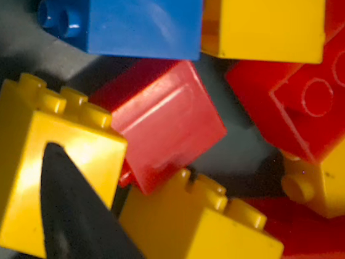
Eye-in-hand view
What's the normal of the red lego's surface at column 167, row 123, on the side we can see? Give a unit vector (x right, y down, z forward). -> [0.57, 0.37, -0.73]
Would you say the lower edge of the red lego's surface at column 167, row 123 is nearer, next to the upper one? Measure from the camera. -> No.
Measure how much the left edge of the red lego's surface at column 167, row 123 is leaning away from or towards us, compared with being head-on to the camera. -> Towards by 38 degrees.
